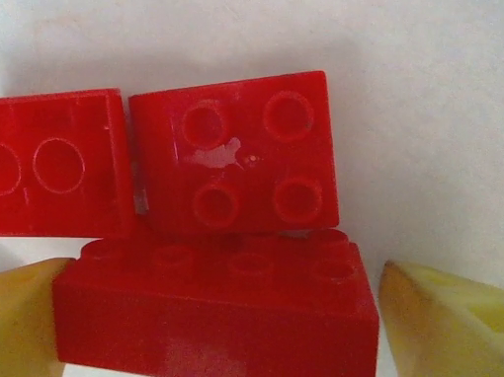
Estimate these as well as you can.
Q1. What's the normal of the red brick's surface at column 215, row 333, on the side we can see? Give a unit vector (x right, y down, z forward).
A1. x=-0.13, y=0.23, z=-0.96

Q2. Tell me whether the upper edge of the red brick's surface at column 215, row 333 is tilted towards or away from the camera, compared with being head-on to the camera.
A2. towards

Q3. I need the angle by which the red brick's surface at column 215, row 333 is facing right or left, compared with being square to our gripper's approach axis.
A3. 11 degrees left

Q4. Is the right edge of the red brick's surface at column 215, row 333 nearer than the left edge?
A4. yes

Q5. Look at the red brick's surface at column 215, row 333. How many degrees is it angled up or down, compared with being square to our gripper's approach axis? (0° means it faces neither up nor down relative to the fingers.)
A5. 20 degrees up

